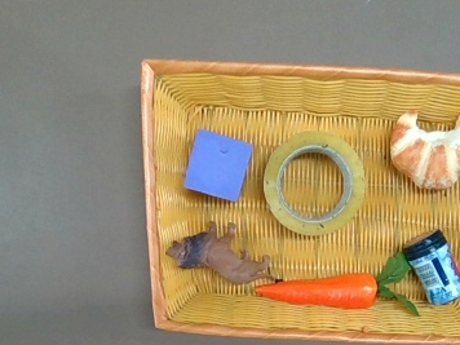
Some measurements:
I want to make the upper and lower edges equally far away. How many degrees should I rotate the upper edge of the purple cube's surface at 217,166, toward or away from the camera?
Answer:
0°
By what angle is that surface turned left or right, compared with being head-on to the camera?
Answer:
3° left
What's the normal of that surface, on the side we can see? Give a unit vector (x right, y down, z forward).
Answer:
(-0.02, 0.01, -1.00)
